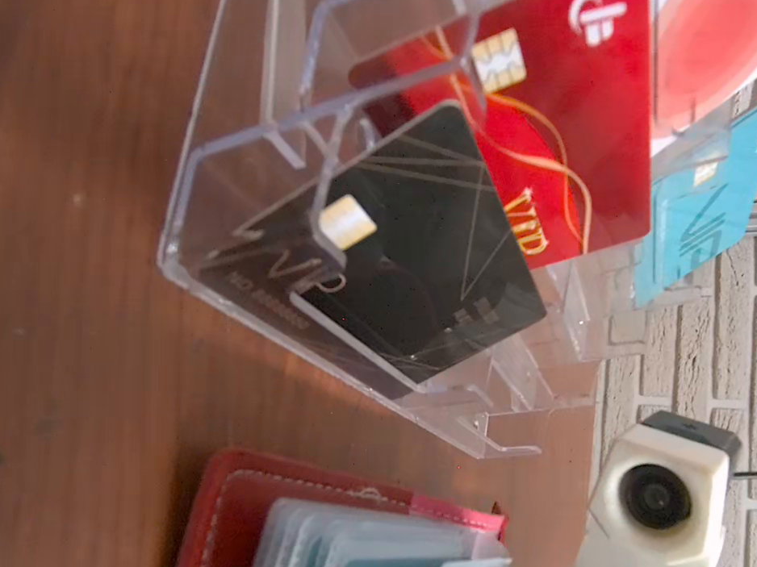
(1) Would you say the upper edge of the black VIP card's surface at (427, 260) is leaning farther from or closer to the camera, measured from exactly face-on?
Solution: Closer
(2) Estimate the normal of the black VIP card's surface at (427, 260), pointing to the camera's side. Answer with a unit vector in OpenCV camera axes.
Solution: (0.28, 0.78, -0.56)
